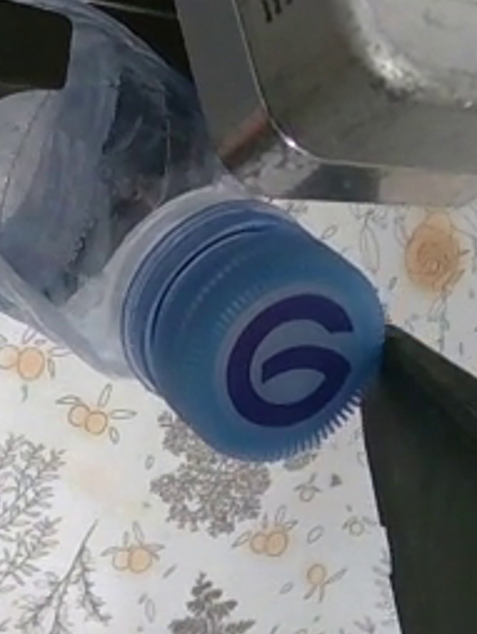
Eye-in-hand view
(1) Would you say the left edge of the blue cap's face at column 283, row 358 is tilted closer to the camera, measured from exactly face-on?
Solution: yes
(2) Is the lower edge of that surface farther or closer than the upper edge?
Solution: farther
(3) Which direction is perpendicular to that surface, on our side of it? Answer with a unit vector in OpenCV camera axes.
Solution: [0.47, 0.43, -0.77]
